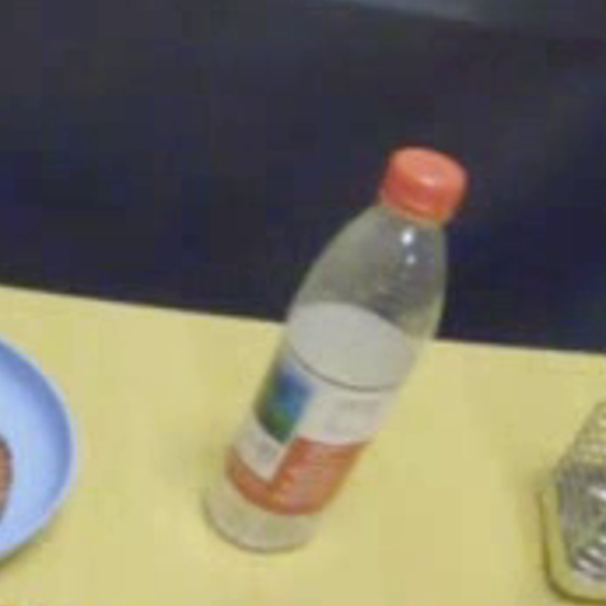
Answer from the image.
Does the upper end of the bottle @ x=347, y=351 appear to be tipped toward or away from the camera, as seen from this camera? toward
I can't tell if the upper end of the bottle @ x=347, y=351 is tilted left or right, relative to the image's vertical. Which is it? right
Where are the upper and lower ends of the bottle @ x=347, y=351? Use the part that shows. x=432, y=151 and x=243, y=545
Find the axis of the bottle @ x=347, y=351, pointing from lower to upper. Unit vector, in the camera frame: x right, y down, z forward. [0.32, -0.84, -0.44]
